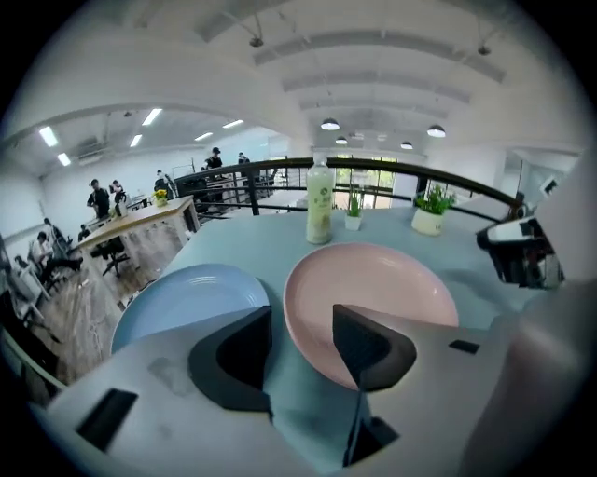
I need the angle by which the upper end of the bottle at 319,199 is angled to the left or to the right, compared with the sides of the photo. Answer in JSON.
{"direction": "right", "degrees": 2}
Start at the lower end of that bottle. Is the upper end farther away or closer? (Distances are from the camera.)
Closer.
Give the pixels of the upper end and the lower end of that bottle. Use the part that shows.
320,153 and 317,243
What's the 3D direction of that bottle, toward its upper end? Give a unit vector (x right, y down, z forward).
[-0.02, -0.91, -0.42]
